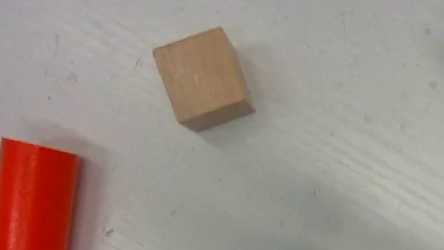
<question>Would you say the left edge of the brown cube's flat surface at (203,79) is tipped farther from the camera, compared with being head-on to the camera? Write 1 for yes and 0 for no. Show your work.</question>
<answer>Normal (right, down, forward): x=-0.20, y=-0.15, z=-0.97
Result: 1</answer>
